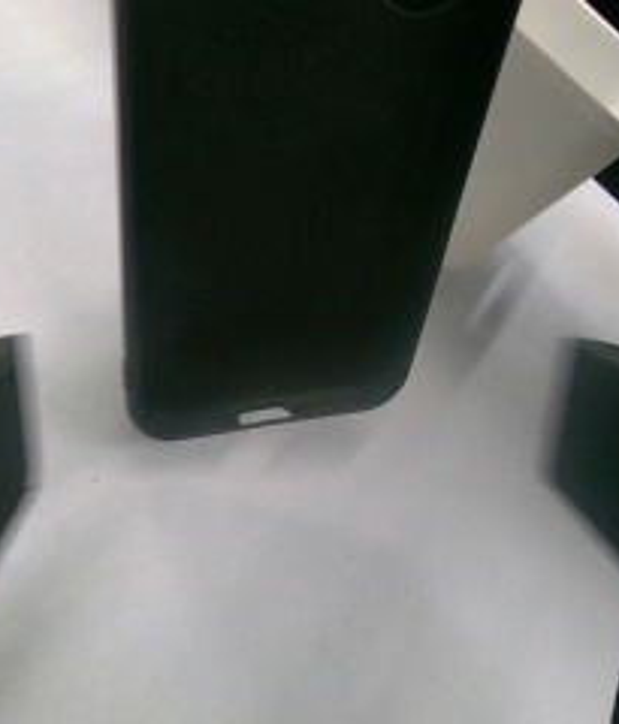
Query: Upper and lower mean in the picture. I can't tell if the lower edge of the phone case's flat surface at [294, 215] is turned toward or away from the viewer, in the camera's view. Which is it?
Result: away
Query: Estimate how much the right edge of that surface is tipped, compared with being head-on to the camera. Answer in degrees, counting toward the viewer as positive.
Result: -24
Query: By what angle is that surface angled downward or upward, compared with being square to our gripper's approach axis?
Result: 20° down
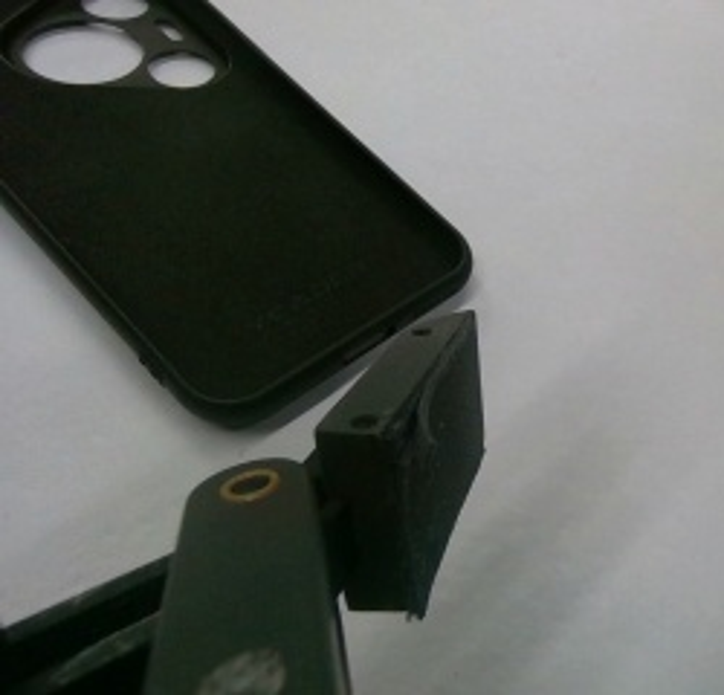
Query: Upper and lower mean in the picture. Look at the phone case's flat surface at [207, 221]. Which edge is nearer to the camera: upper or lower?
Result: lower
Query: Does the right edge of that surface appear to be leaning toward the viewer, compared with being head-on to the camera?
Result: yes
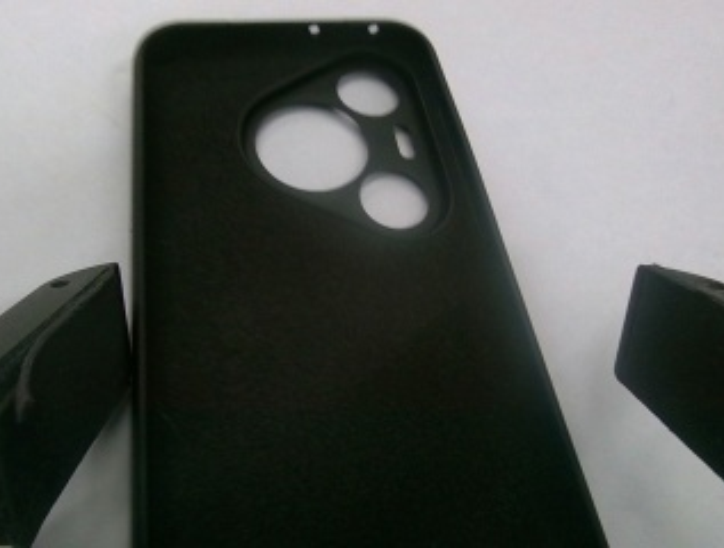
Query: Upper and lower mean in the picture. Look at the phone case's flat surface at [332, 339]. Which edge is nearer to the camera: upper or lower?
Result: lower
